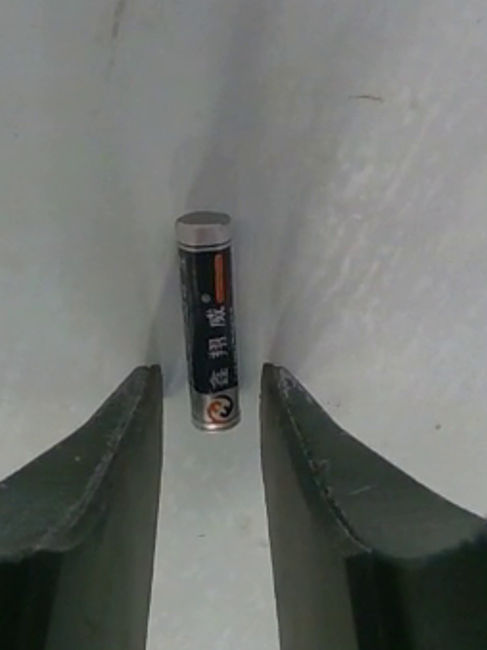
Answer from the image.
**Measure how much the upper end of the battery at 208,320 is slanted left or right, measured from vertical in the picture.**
4 degrees left

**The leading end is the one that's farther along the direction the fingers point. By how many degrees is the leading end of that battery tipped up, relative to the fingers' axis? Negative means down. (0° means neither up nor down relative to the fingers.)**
60

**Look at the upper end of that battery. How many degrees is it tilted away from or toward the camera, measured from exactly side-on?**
23 degrees toward

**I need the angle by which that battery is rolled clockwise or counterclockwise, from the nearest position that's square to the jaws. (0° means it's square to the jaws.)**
3 degrees counterclockwise

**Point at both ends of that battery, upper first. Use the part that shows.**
202,211 and 215,430

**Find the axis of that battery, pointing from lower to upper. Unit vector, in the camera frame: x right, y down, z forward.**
x=-0.04, y=-0.92, z=-0.39

